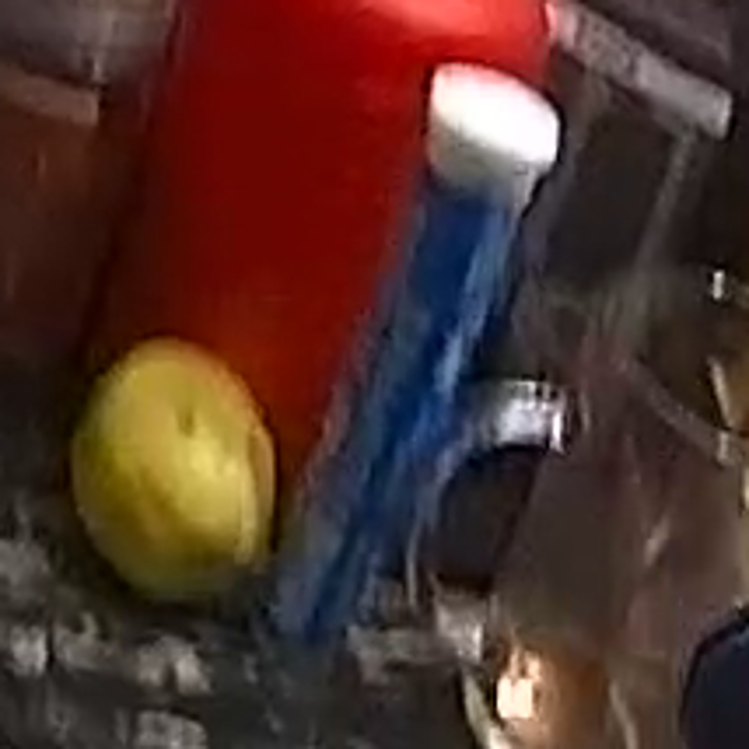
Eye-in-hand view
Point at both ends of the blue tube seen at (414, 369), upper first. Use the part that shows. (516, 82) and (292, 647)
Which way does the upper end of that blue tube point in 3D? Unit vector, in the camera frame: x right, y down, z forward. [0.36, -0.82, -0.44]
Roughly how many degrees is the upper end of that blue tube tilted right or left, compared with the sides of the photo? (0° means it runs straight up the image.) Right by 22 degrees
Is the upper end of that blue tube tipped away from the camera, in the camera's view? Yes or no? No
